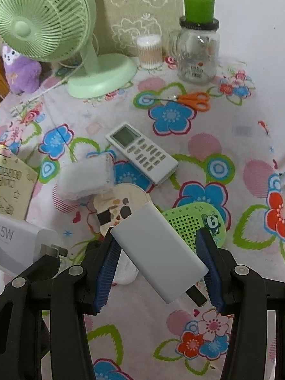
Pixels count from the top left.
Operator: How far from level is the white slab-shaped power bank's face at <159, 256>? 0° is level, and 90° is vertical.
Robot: 5 degrees
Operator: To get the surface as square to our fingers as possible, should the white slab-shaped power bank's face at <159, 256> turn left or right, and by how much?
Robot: turn it right by 3 degrees
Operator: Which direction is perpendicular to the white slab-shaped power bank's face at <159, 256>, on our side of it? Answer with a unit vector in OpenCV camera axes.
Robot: (-0.12, -0.31, -0.94)
